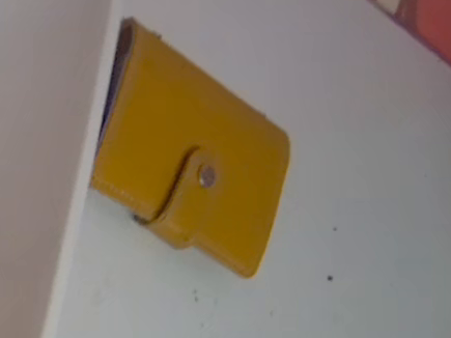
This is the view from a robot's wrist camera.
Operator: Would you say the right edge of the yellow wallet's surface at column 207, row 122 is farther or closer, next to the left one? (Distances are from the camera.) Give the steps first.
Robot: Normal (right, down, forward): (0.79, -0.24, -0.57)
Result: Farther.
